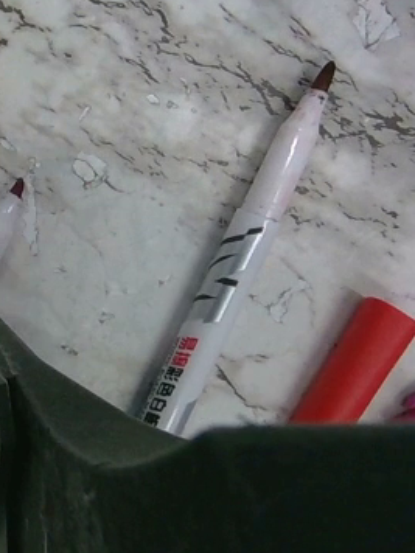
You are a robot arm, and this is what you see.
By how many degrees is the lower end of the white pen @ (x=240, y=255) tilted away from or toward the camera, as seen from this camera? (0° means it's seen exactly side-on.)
3 degrees away
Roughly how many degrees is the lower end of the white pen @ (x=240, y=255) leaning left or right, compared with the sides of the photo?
25 degrees left
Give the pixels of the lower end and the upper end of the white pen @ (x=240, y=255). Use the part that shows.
(x=157, y=428) and (x=331, y=62)
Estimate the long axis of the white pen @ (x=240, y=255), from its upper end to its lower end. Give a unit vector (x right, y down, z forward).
x=-0.40, y=0.91, z=0.09
